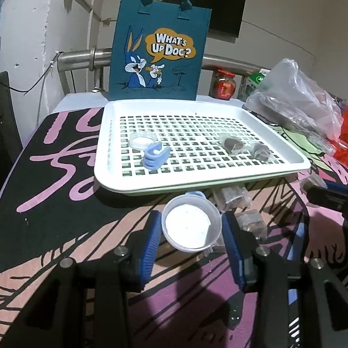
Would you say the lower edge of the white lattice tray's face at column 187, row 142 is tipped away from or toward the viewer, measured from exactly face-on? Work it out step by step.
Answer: Normal (right, down, forward): x=0.12, y=-0.77, z=-0.63
Result: toward
